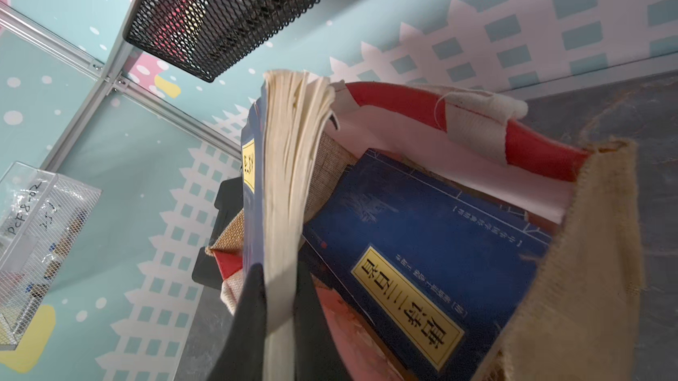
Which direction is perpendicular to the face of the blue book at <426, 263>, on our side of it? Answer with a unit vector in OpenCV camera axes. [-0.48, -0.48, -0.74]
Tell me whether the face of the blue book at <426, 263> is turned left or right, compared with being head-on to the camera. left
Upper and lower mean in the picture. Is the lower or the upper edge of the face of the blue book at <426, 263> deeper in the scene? the upper edge
